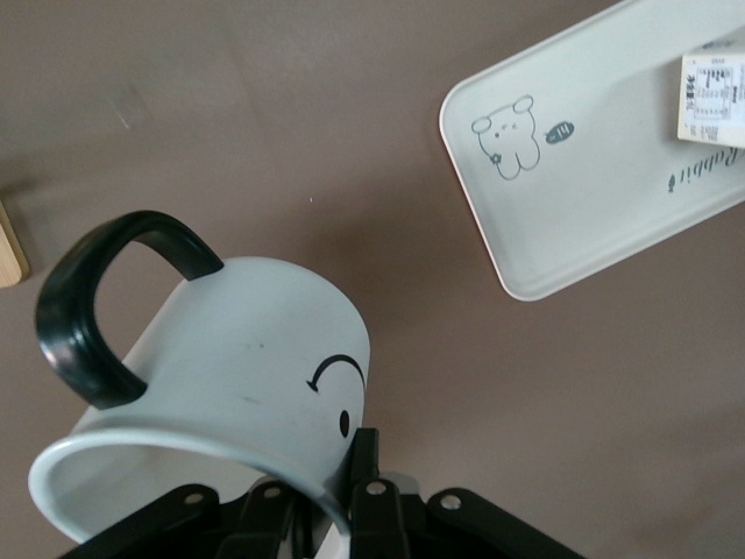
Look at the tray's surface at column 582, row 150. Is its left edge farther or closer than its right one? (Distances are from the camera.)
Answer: Closer
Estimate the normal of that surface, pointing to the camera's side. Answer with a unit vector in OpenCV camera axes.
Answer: (0.10, 0.30, -0.95)
